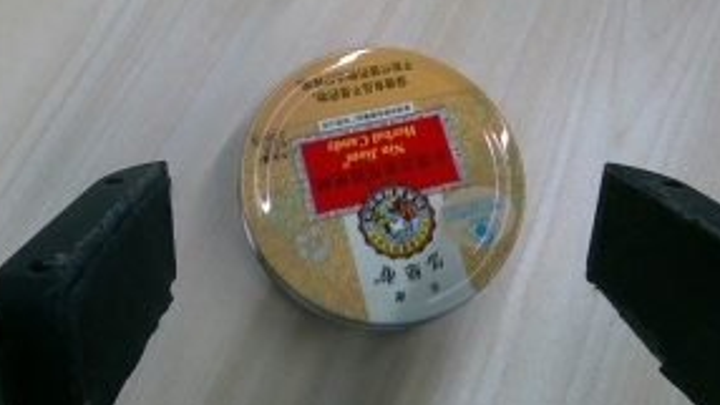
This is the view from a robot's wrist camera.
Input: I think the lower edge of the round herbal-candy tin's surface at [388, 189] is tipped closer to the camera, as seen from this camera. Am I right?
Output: yes
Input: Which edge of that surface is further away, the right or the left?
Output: right
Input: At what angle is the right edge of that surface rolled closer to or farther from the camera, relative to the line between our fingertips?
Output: farther by 4 degrees
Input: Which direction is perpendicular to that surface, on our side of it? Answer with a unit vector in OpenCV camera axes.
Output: [0.12, -0.24, -0.96]
